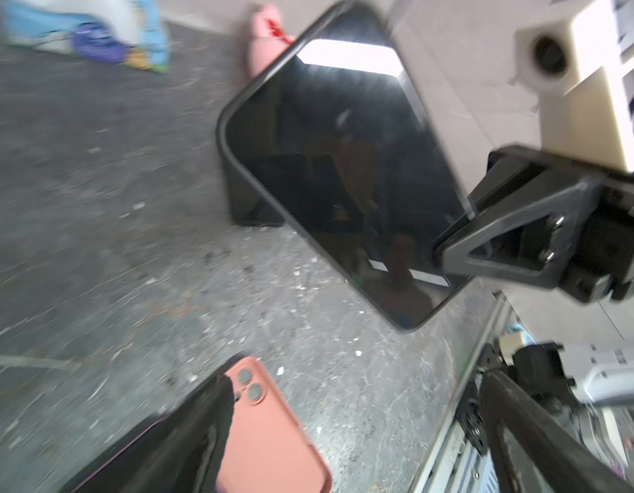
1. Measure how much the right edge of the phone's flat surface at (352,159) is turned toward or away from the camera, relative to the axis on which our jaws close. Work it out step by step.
Normal (right, down, forward): (0.16, 0.47, -0.87)
Line between the fingertips: (0.99, 0.00, -0.14)
Result: Away from the camera by 16 degrees.
